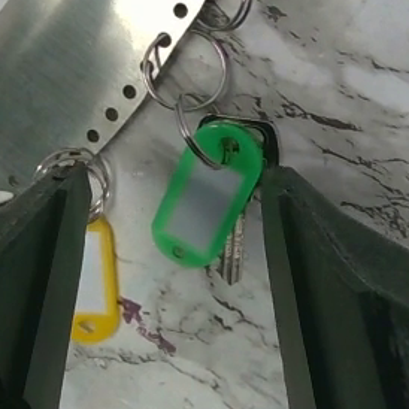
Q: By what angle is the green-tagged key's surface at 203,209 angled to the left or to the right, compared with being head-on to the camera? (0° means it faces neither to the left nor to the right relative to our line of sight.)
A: left by 20°
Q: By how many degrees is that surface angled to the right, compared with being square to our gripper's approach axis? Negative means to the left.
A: -22
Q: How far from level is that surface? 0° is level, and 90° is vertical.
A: 0°
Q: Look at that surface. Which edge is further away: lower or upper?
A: lower
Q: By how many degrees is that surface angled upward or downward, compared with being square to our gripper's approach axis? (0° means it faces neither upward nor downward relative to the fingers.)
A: up by 35°
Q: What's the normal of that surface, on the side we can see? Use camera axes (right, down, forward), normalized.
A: (-0.31, 0.39, -0.86)
